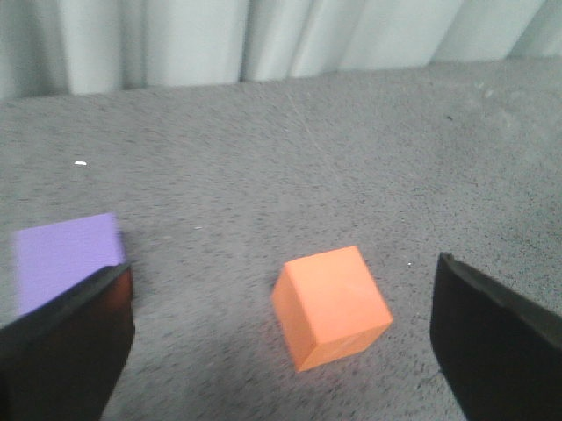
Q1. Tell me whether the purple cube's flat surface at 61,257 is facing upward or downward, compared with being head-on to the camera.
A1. Up

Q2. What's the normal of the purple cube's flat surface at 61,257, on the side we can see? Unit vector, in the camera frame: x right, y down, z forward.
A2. x=0.20, y=-0.62, z=-0.76

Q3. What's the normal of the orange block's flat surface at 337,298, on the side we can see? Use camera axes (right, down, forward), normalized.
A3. x=0.20, y=-0.60, z=-0.78

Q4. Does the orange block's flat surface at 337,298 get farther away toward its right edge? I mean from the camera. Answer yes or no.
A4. Yes

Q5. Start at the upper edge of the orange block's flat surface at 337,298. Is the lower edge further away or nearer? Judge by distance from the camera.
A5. Nearer

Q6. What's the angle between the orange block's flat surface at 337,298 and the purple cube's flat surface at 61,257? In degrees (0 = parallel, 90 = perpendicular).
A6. 2 deg

